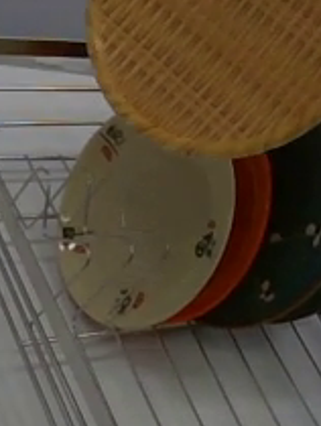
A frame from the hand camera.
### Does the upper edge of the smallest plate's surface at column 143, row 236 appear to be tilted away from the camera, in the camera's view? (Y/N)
Y

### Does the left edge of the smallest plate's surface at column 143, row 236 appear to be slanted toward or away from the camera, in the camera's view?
away

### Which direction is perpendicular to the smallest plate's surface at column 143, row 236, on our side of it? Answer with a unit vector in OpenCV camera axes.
[-0.62, -0.20, -0.76]

